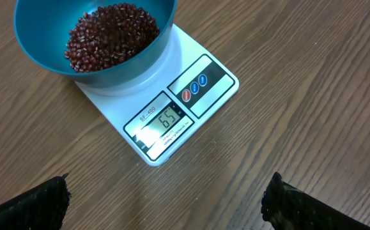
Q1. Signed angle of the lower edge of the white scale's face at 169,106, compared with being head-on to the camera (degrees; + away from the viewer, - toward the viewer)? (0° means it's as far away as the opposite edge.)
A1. -16

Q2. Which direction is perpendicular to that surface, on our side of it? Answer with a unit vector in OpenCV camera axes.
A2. [0.05, -0.23, -0.97]

